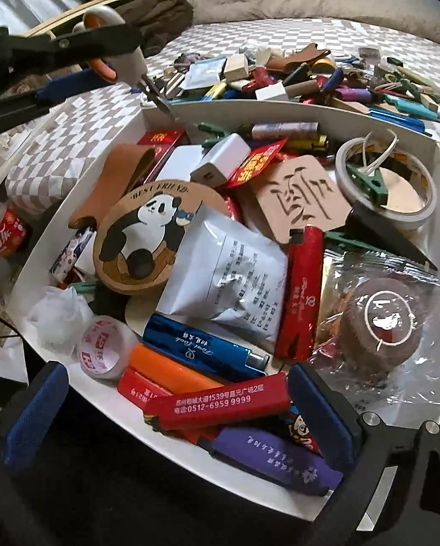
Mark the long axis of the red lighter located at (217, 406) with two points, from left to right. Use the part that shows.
(144, 416) and (289, 390)
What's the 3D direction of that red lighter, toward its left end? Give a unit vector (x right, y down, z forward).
x=-0.93, y=0.33, z=0.17
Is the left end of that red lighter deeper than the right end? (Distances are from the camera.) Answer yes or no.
Yes.
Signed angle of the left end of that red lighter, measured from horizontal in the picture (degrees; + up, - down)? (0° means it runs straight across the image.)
-10
